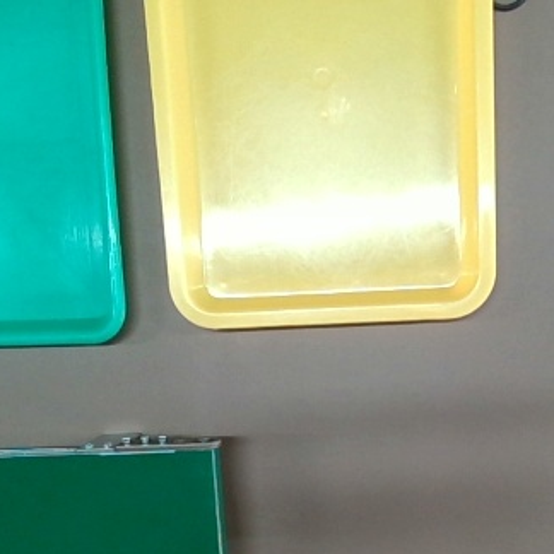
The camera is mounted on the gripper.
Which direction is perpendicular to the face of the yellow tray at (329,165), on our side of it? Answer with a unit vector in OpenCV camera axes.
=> (-0.14, -0.02, -0.99)
